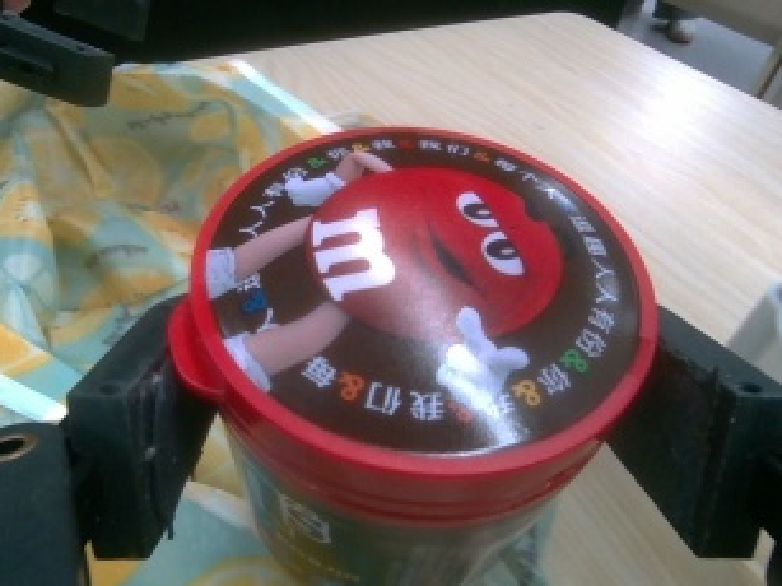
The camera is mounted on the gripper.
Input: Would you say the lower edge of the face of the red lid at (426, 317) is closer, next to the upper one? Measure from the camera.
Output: Yep.
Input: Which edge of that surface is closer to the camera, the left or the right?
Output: Left.
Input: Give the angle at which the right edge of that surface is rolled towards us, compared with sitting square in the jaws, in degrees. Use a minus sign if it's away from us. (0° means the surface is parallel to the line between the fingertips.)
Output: -2
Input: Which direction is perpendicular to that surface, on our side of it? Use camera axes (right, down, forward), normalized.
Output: [0.10, -0.60, -0.79]
